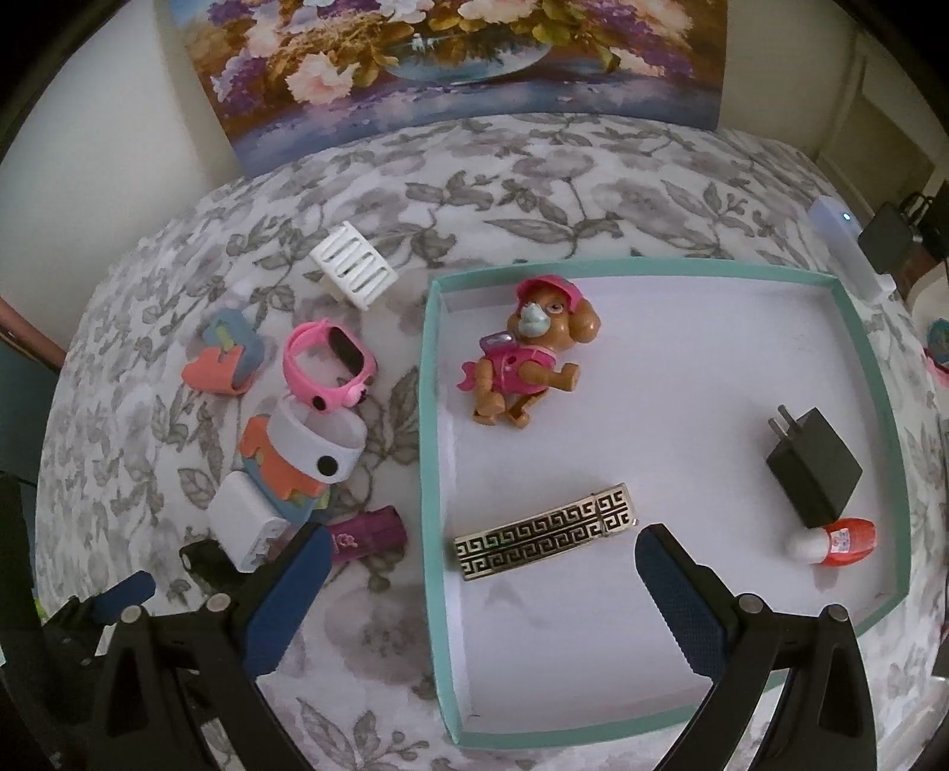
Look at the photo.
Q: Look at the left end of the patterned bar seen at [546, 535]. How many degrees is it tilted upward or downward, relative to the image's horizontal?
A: Downward by 20°
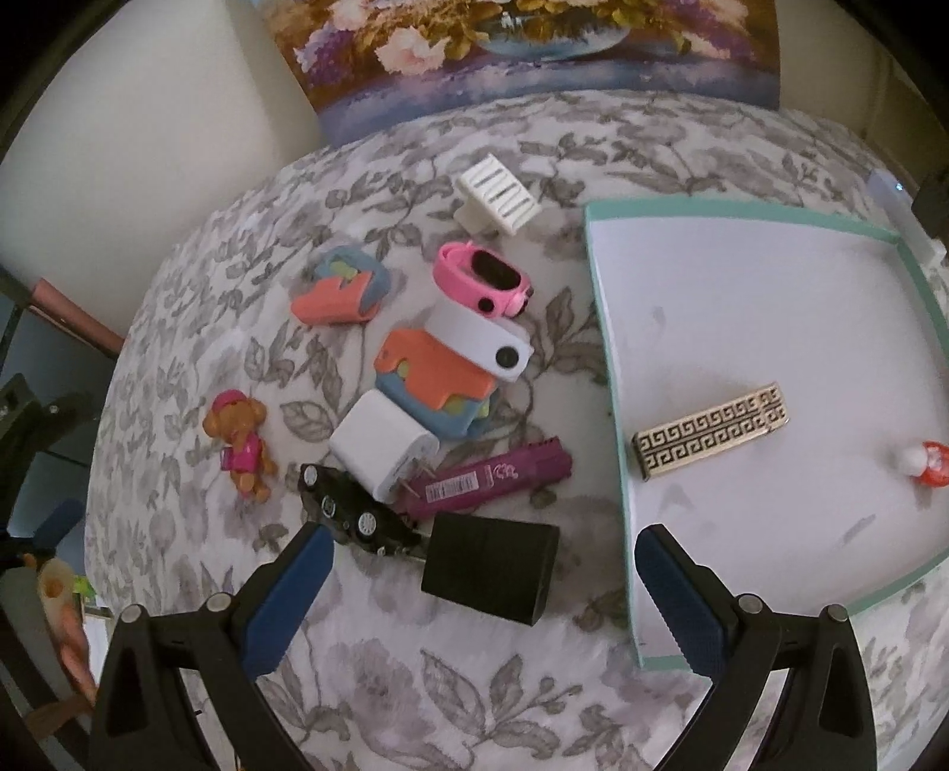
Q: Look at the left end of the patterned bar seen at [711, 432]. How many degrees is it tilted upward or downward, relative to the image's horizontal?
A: Downward by 22°
